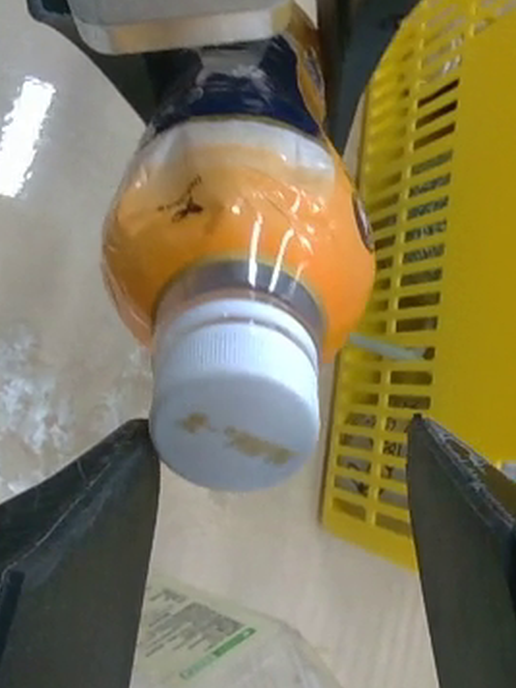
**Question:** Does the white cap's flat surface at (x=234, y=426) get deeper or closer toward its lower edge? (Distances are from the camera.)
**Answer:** Deeper

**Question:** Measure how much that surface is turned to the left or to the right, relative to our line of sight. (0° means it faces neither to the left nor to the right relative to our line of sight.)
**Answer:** To the left by 3°

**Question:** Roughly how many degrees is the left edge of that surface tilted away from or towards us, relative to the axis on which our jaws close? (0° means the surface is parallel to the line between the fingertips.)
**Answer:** Towards us by 1°

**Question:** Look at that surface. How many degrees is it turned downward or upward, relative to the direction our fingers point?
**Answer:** Upward by 12°

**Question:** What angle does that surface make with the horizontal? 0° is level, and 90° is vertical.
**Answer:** 52°

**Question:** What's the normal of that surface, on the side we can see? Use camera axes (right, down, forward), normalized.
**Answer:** (-0.01, 0.62, -0.78)

